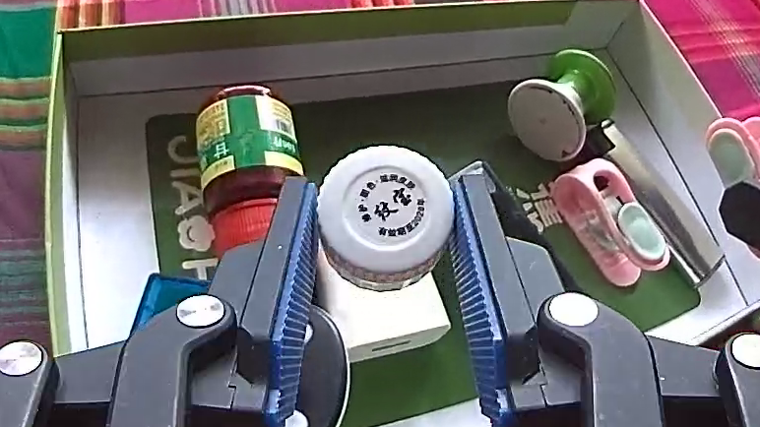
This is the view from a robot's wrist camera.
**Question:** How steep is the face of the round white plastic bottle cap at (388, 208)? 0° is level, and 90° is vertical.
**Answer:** 17°

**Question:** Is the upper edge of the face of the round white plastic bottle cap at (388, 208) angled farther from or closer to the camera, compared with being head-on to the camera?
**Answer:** farther from the camera

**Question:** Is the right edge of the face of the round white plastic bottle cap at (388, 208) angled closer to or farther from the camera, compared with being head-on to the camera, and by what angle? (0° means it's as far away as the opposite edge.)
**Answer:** 0°

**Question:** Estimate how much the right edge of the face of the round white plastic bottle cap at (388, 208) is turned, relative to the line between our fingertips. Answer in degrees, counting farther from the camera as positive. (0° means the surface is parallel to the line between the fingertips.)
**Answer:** -2

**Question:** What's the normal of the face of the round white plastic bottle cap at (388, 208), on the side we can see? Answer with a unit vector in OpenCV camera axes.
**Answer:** x=-0.01, y=-0.30, z=-0.96

